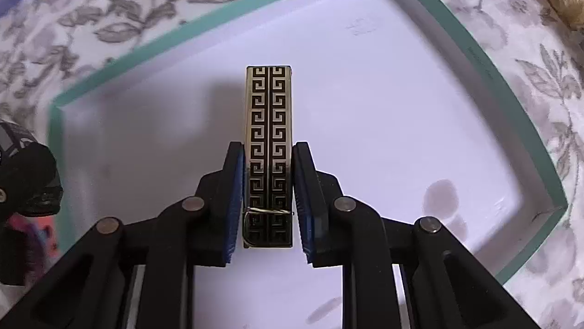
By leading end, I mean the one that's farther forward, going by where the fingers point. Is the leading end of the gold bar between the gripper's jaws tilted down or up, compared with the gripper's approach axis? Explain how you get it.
Ends: upper [271, 64]; lower [265, 248]
Axis, lower to upper (right, down, forward): [0.01, -1.00, 0.04]
Fingers: [-0.09, -0.54, 0.84]
Result: Up
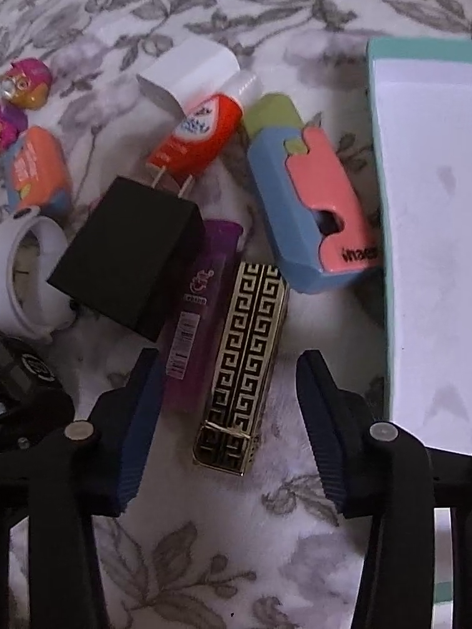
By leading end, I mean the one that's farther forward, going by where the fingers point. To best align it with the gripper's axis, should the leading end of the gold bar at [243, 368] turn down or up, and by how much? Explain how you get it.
Ends: upper [265, 264]; lower [219, 470]
Axis, lower to upper (right, down, forward): [0.21, -0.96, 0.18]
Fingers: [-0.03, -0.40, 0.92]
Result: Turn it down by 56 degrees
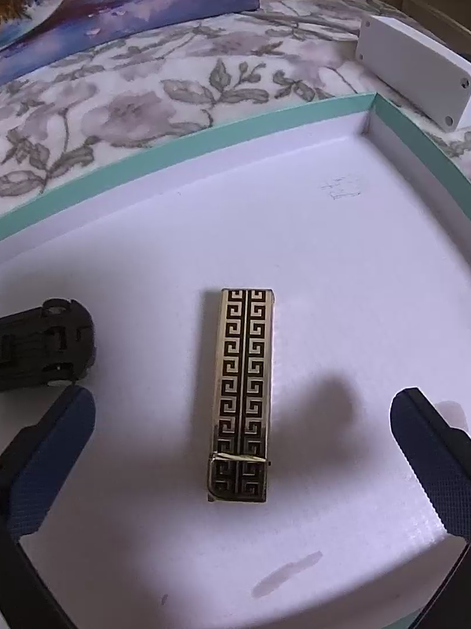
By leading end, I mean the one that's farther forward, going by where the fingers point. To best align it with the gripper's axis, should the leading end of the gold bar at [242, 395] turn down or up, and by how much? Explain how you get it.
Ends: upper [246, 288]; lower [237, 501]
Axis, lower to upper (right, down, forward): [0.05, -0.92, 0.39]
Fingers: [0.01, -0.34, 0.94]
Result: Turn it down by 47 degrees
